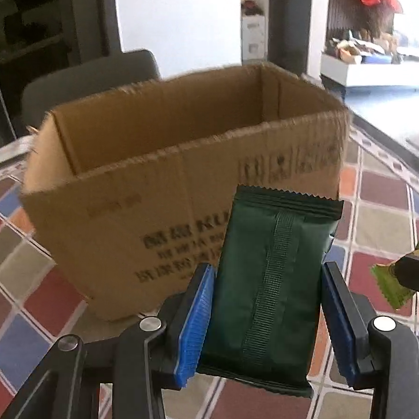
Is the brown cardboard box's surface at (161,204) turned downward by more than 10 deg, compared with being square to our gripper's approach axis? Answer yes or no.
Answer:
Yes.
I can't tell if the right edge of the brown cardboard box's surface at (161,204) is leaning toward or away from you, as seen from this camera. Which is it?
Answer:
Away from me.
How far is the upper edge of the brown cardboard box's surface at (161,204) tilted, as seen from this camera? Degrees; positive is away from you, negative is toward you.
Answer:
-39
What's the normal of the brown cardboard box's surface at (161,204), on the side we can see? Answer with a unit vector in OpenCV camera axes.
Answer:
[0.31, 0.63, -0.71]
